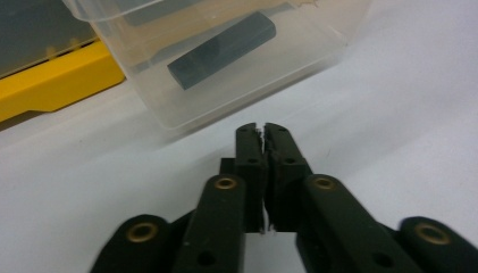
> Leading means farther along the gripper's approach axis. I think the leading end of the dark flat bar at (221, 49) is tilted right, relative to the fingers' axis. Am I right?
Yes
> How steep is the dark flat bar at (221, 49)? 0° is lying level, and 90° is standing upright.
5°
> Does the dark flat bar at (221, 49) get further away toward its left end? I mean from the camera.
No
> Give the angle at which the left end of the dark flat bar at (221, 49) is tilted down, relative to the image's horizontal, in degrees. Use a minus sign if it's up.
31
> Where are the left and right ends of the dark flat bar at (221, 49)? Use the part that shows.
(173, 77) and (271, 19)
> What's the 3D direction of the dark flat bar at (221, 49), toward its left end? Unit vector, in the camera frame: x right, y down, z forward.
(-0.82, 0.55, -0.14)
